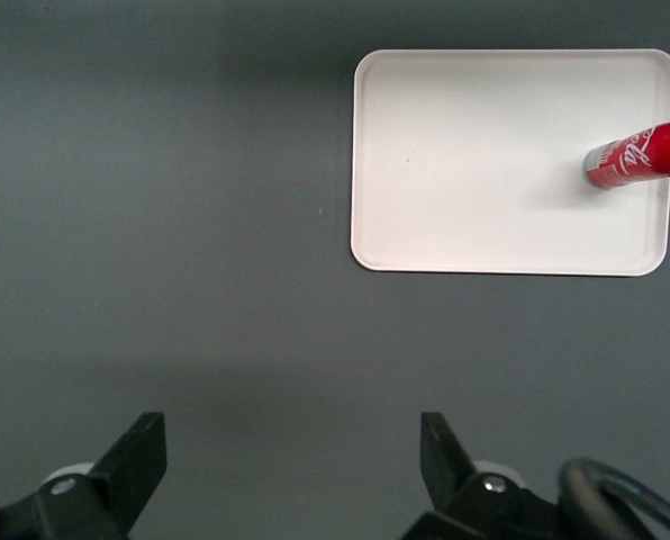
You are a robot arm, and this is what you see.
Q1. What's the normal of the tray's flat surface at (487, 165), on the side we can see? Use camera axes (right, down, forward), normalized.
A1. (-0.01, 0.06, -1.00)

